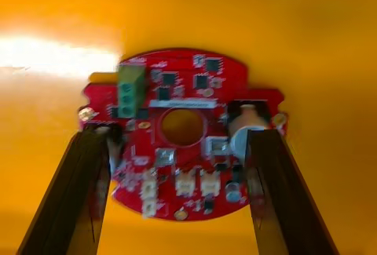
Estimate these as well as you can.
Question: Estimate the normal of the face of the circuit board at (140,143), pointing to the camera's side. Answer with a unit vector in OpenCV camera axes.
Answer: (-0.01, 0.59, -0.81)

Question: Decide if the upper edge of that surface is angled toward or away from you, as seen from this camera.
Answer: toward me

